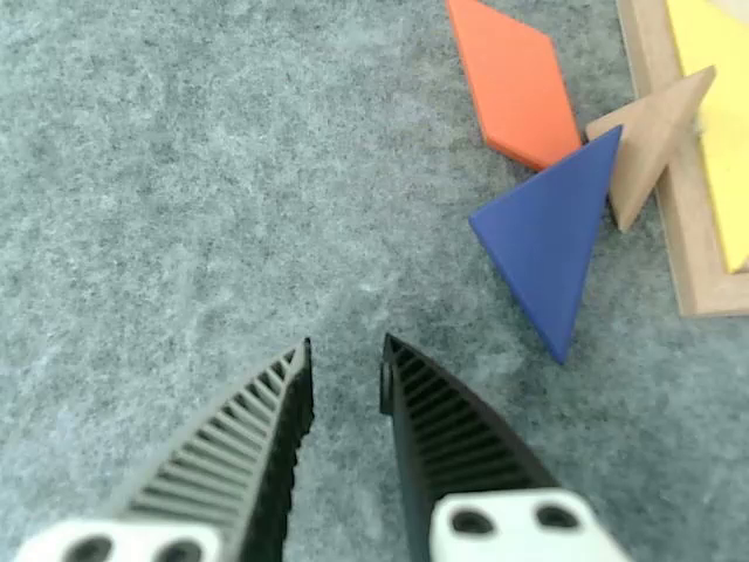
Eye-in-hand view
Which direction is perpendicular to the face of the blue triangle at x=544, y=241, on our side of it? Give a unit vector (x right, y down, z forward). x=-0.18, y=-0.06, z=-0.98
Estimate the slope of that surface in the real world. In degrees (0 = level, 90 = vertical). 12 degrees.
